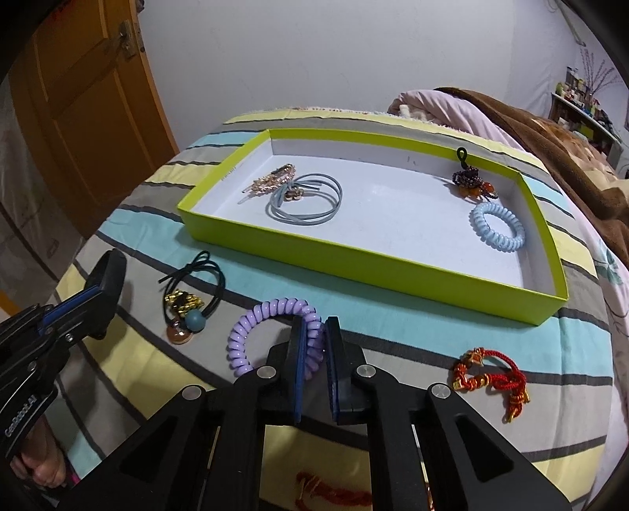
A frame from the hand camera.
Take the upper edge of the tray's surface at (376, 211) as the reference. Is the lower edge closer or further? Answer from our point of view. closer
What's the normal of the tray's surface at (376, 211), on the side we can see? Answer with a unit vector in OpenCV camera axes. [-0.09, -0.63, -0.77]
